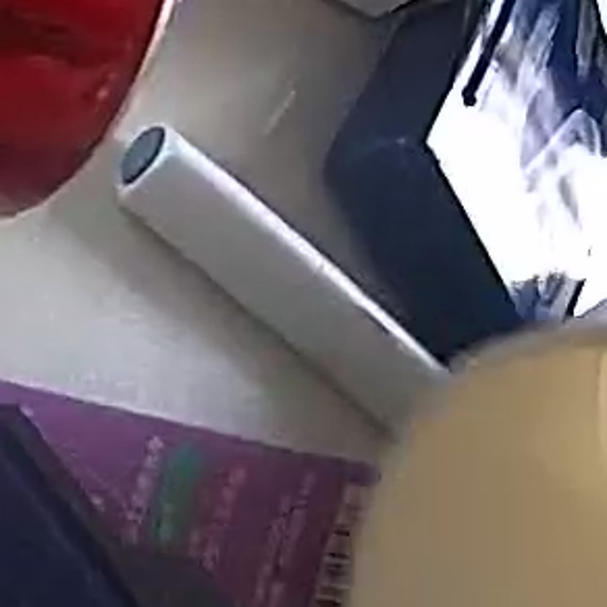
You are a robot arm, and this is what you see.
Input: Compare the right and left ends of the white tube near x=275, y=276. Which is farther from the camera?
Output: right
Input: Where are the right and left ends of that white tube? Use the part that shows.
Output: x=420, y=408 and x=123, y=148
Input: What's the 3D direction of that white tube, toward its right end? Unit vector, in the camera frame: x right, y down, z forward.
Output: [0.64, 0.52, 0.57]
